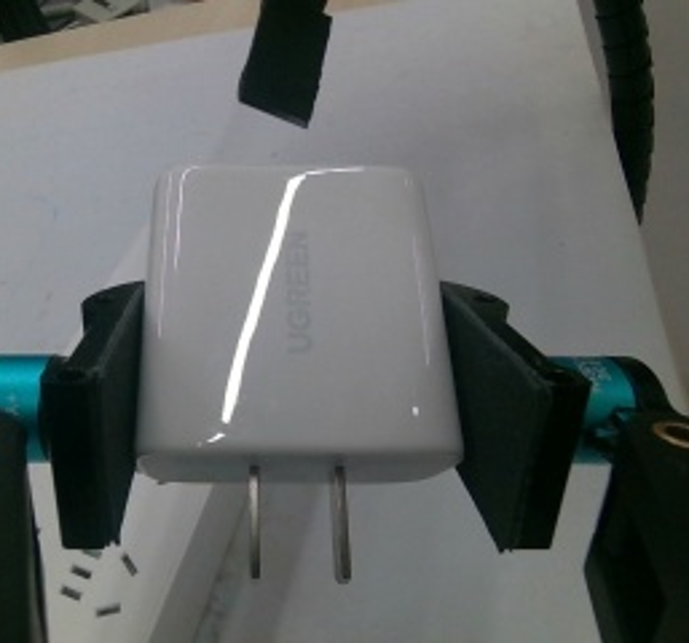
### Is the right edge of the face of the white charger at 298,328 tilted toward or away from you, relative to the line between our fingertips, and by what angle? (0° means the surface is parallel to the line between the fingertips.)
0°.

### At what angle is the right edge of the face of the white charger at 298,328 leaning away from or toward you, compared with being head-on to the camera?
6° away.

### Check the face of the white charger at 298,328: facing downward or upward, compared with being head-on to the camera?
Up.

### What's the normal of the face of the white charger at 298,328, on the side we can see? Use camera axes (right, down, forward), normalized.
(0.17, -0.45, -0.88)

